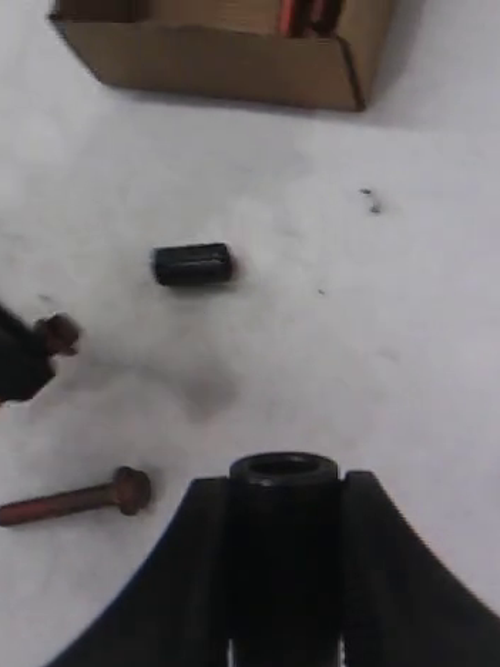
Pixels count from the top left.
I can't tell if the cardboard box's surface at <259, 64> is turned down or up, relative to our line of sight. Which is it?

Down.

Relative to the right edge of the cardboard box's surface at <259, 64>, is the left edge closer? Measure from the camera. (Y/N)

N

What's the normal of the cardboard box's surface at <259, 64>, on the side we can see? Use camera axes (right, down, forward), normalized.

[-0.29, 0.92, -0.25]

